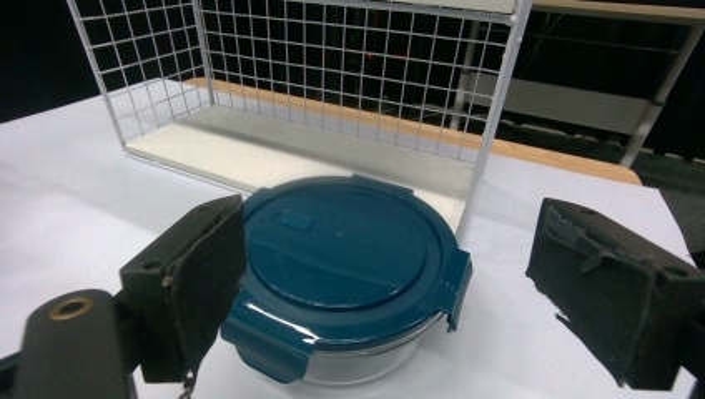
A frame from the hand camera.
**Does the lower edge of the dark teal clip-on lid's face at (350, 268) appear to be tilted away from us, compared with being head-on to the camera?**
no

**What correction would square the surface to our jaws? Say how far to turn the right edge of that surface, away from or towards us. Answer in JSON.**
{"turn": "towards", "degrees": 3}

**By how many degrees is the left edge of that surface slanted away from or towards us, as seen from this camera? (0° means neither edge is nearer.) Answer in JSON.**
{"direction": "towards", "degrees": 4}

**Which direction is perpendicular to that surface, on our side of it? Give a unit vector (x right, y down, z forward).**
(0.05, -0.80, -0.59)

